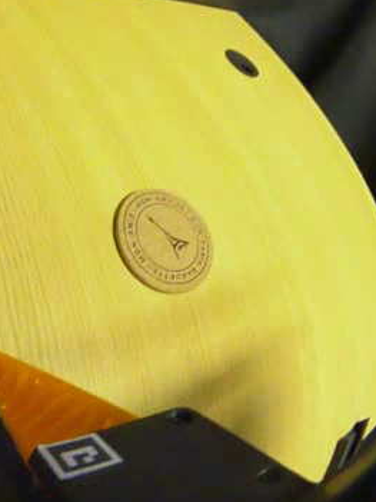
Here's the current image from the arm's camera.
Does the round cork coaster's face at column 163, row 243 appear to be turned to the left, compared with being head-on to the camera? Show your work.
Normal (right, down, forward): (0.63, -0.38, -0.67)
Result: no

